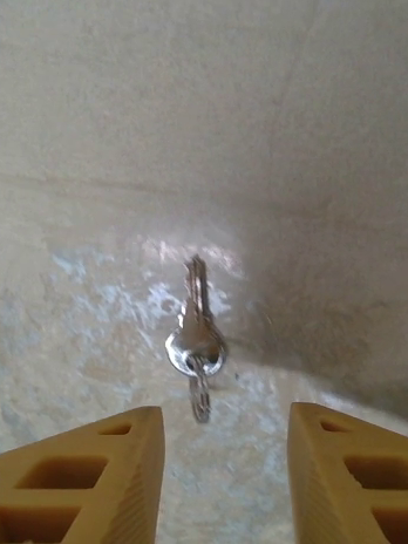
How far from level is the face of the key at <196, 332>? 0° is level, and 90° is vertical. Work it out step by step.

Normal (right, down, forward): [-0.42, 0.39, -0.82]
Up: [-0.42, 0.41, -0.81]
Result: 1°

